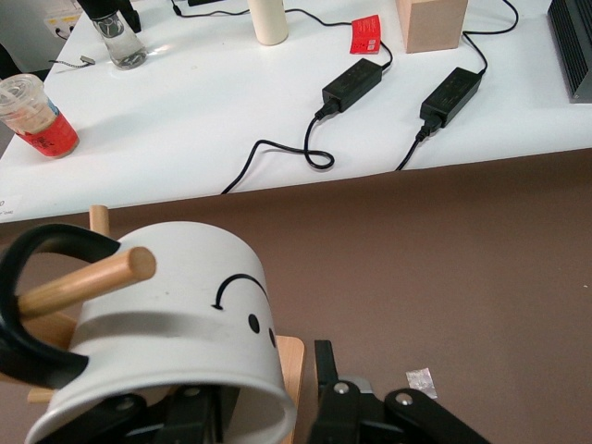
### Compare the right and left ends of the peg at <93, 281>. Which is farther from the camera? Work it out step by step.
Ends: left <18, 311>; right <155, 256>
Axis, right to left (right, down, forward): x=-0.85, y=0.31, z=0.42
Result: The left end.

